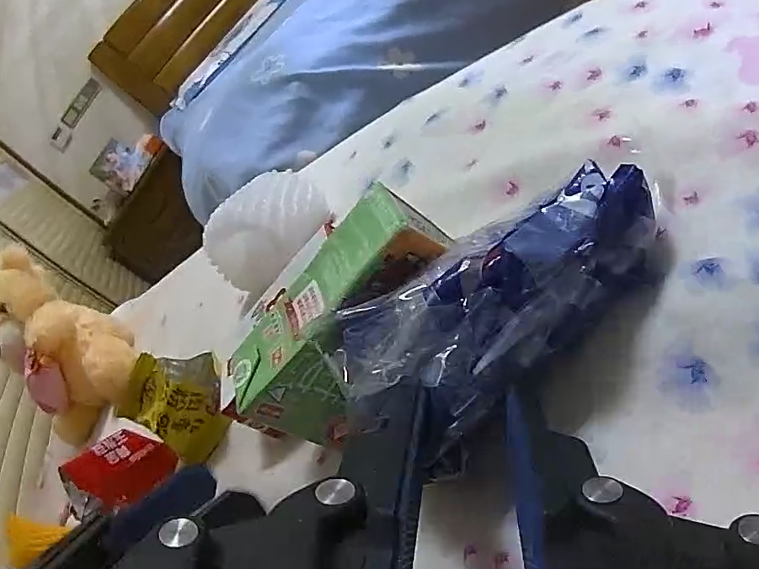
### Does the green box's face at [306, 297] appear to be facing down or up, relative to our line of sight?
Up.

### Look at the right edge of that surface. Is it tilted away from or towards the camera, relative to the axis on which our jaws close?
Towards the camera.

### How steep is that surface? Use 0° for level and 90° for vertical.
3 deg.

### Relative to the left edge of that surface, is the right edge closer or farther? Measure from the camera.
Closer.

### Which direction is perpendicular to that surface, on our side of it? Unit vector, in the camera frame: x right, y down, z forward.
[-0.72, -0.44, -0.54]

